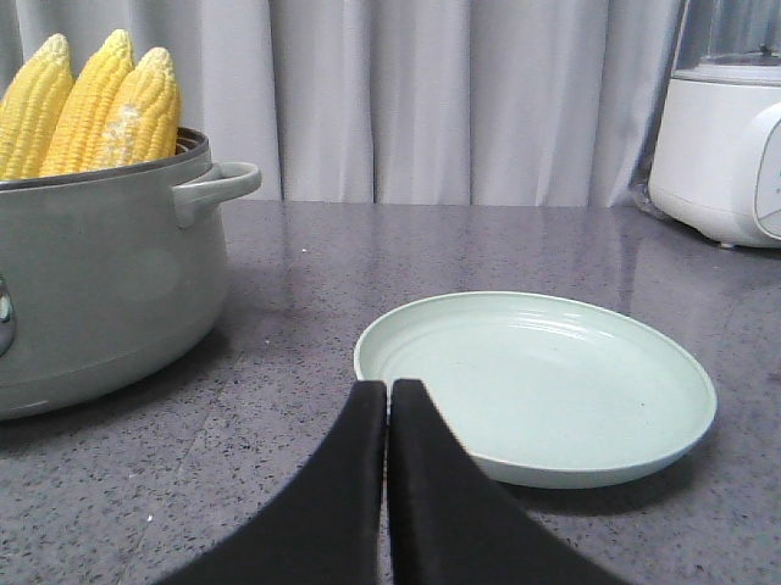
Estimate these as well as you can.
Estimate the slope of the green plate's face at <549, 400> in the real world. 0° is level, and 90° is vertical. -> 2 degrees
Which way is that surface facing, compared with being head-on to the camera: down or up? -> up
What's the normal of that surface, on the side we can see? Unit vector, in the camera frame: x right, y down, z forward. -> [-0.01, -0.91, -0.41]
